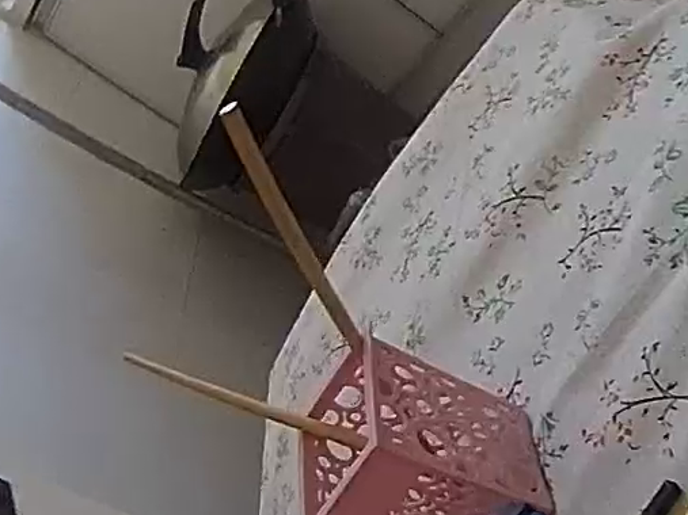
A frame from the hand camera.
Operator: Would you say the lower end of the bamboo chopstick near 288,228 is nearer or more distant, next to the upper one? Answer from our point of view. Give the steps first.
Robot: Ends: lower 359,347; upper 226,105
Axis, upper to lower (right, down, forward): [0.46, 0.75, 0.49]
Result: more distant
